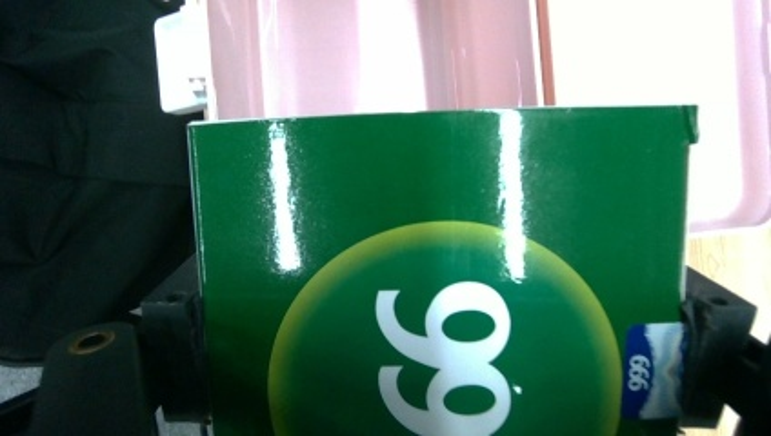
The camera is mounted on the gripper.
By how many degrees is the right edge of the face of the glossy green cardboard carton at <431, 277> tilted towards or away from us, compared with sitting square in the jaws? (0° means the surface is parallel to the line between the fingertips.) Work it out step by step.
Normal (right, down, forward): x=-0.01, y=0.11, z=-0.99
Line between the fingertips: x=1.00, y=0.01, z=0.01
Result: 1° towards us
